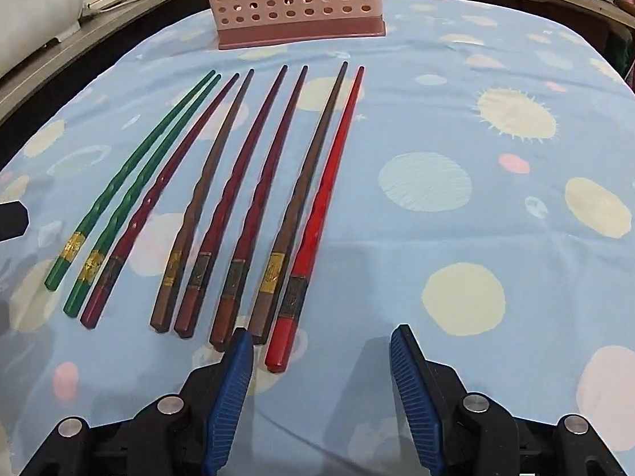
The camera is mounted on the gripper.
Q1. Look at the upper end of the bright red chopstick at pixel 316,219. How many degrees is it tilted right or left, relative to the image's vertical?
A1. Right by 16 degrees.

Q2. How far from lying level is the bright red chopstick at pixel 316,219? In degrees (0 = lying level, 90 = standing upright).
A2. 1 degree.

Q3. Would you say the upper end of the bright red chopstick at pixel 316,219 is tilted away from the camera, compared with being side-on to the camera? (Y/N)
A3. Y

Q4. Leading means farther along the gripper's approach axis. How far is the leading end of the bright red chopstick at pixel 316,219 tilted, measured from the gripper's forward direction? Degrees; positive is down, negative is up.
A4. -39

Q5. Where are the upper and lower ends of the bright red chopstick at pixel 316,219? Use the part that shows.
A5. 361,66 and 272,373

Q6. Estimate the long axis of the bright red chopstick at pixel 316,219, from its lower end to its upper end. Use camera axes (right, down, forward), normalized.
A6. [0.21, -0.77, 0.60]

